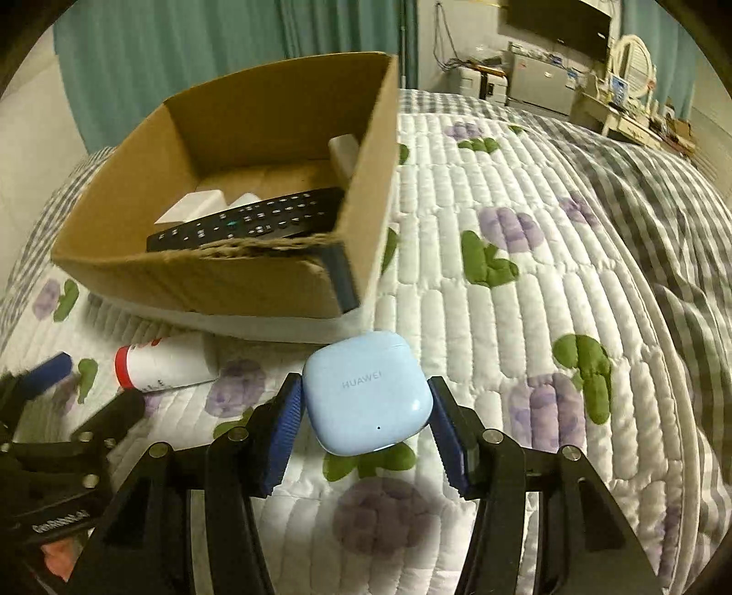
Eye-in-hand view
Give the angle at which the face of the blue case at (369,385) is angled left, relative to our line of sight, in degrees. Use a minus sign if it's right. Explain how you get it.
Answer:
Normal (right, down, forward): x=-0.07, y=-0.67, z=-0.74
Result: 4
